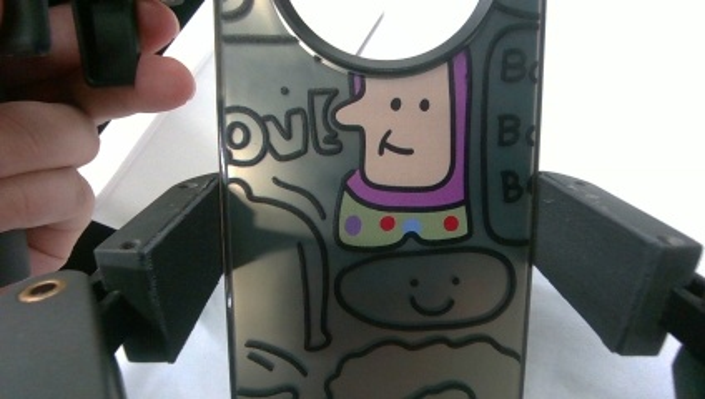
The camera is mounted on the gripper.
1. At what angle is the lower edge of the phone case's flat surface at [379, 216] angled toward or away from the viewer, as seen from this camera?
9 deg away
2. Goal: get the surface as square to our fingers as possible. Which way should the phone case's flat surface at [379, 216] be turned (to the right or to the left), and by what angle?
0 deg
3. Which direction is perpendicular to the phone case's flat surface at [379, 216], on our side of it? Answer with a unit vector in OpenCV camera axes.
x=0.01, y=0.11, z=-0.99
